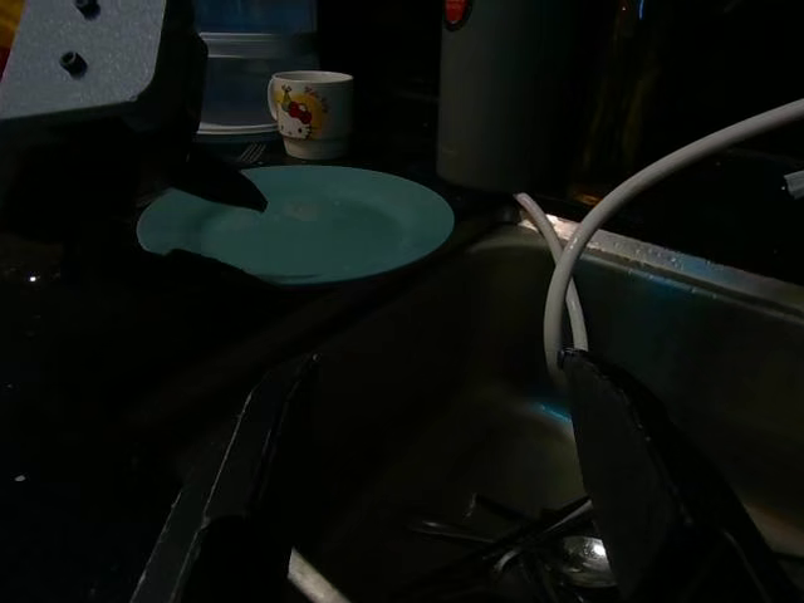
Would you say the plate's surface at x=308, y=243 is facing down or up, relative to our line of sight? Up
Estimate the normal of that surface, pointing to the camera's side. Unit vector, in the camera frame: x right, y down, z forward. [0.09, -0.84, -0.53]
